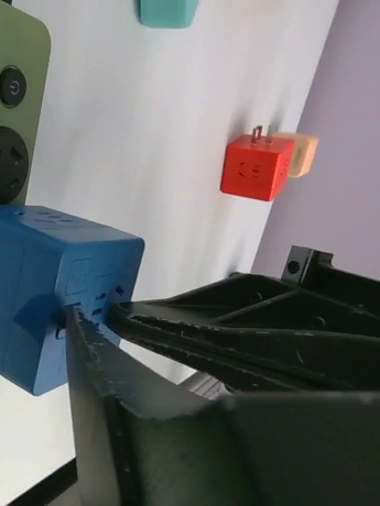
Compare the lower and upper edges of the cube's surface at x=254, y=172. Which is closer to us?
upper
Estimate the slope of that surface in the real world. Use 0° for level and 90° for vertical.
84 degrees
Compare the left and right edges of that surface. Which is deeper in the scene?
left
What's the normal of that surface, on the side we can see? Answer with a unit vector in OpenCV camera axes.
x=-0.31, y=0.46, z=-0.83
